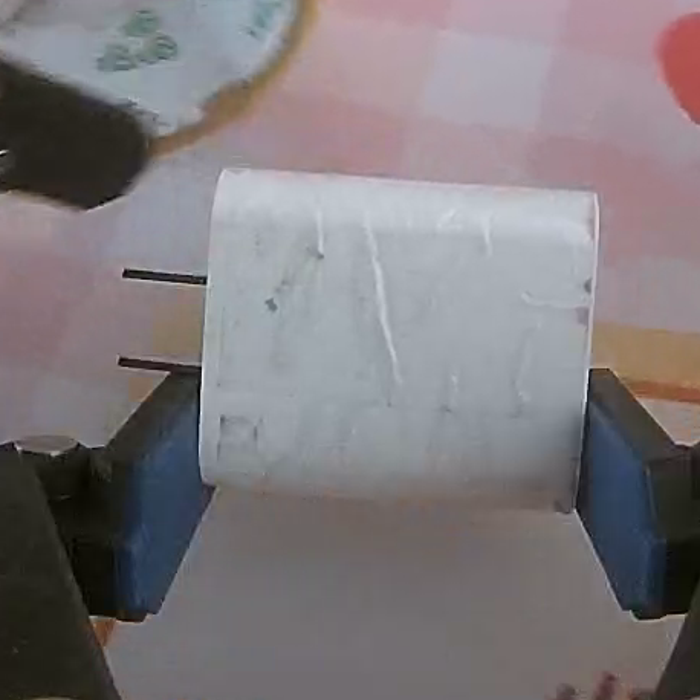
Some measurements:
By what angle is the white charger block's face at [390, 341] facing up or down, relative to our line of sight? 1° down
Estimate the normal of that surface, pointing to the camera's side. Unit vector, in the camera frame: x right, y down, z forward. x=-0.01, y=0.02, z=-1.00
